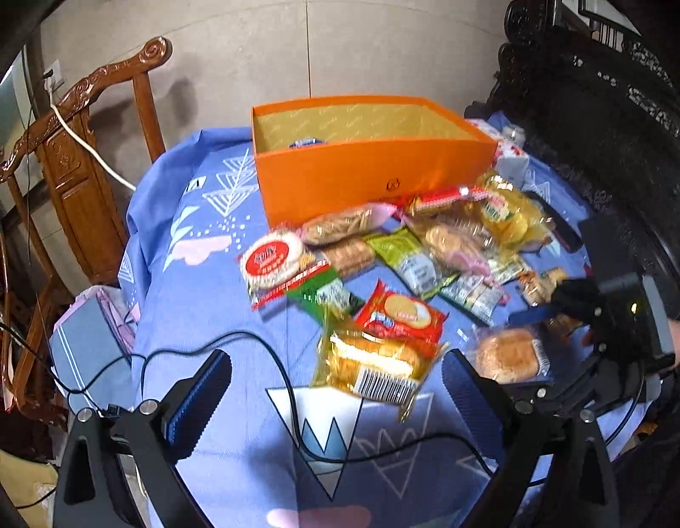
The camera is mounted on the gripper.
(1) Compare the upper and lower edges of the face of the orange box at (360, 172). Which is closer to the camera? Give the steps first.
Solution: Normal (right, down, forward): x=0.29, y=0.75, z=-0.60
Result: the upper edge
